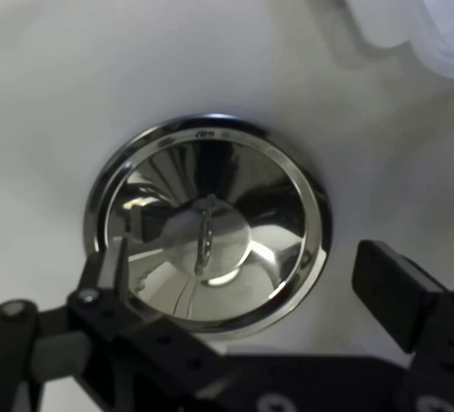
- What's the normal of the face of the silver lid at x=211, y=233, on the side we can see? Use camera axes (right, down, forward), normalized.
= (0.07, 0.32, -0.95)
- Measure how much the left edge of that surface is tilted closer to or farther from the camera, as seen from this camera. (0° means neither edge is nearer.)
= 2 degrees closer
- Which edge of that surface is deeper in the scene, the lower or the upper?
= lower
